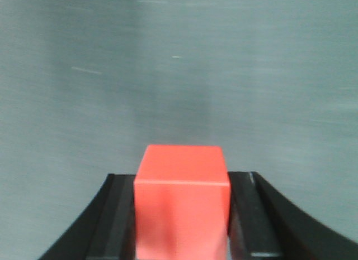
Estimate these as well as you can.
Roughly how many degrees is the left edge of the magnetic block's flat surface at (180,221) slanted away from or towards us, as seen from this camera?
2 deg away
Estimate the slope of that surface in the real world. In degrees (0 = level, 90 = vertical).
5 deg
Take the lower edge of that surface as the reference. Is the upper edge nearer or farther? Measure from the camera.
nearer
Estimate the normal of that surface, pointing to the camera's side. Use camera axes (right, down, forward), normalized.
x=-0.03, y=0.30, z=-0.95
